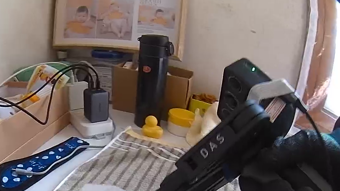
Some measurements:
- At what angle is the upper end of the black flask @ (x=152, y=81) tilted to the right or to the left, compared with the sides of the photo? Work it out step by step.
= Ends: upper (x=156, y=34); lower (x=145, y=128)
Result: Right by 7 degrees
